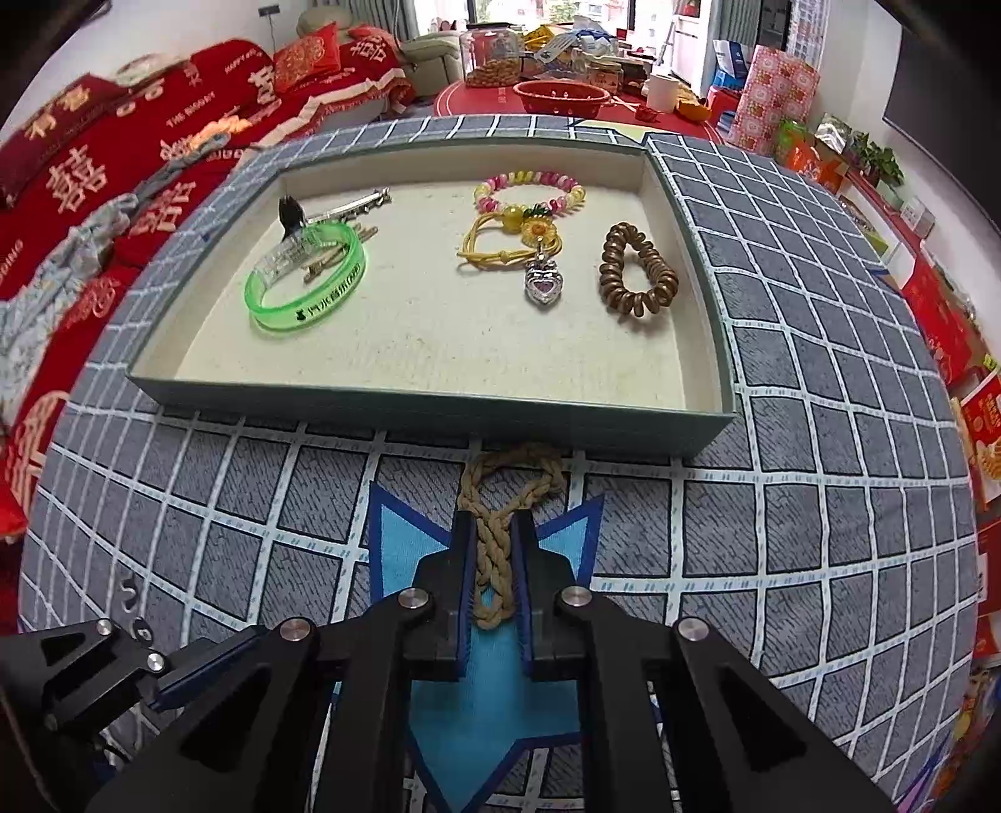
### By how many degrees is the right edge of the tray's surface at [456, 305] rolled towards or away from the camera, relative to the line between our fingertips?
Towards by 4°

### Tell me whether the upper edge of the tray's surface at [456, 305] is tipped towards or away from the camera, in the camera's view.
Away

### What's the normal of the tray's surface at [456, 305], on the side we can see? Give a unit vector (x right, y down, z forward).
(-0.04, -0.48, -0.88)

